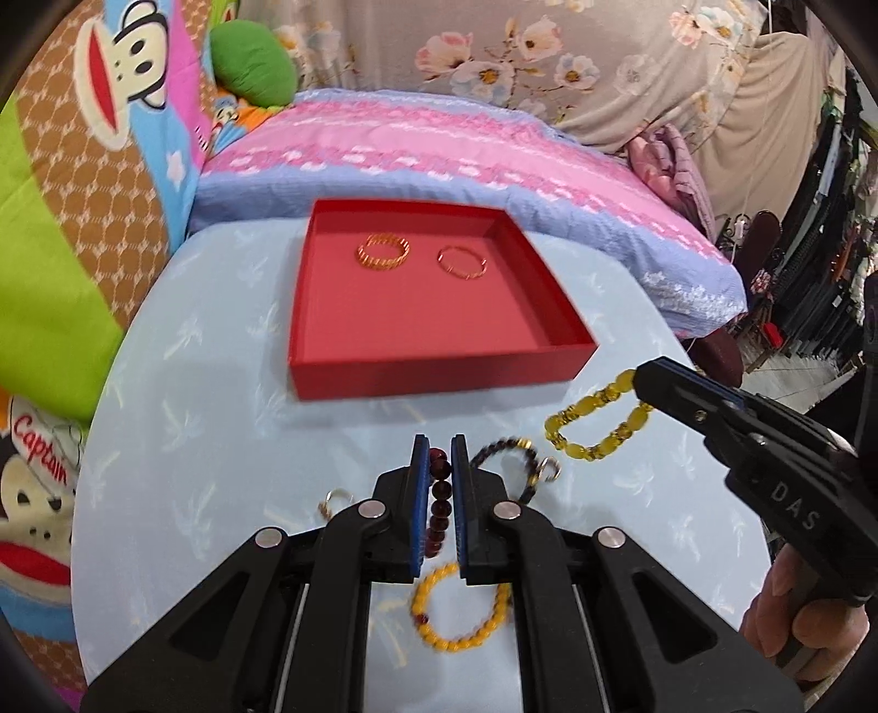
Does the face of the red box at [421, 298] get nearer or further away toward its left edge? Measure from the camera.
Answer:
Nearer
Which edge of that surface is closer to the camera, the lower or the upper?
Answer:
Lower
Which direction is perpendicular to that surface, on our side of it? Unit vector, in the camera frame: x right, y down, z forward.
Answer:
(0.18, -0.61, -0.77)
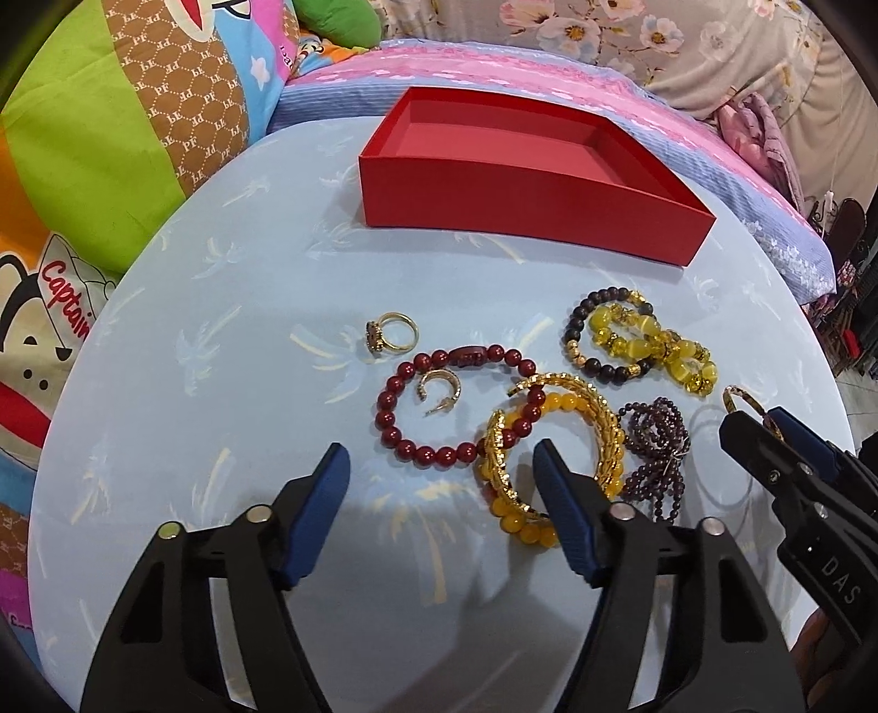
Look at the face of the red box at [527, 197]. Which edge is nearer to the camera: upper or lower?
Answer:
Upper
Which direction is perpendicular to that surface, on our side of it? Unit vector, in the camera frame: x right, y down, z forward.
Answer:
(-0.02, 0.85, -0.52)
